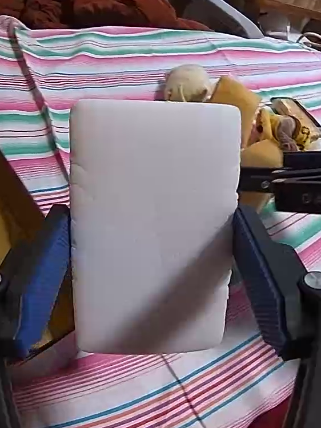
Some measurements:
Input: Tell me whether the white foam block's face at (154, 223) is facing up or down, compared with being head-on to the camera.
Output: down
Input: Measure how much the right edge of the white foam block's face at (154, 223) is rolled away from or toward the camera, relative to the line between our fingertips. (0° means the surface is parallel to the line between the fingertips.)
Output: away by 4 degrees
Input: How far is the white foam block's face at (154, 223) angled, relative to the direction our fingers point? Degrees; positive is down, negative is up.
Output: -18
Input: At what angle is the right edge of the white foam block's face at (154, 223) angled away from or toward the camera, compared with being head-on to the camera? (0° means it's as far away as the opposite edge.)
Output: away by 5 degrees
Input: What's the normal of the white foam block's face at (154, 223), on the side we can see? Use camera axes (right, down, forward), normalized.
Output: x=0.11, y=0.23, z=-0.97
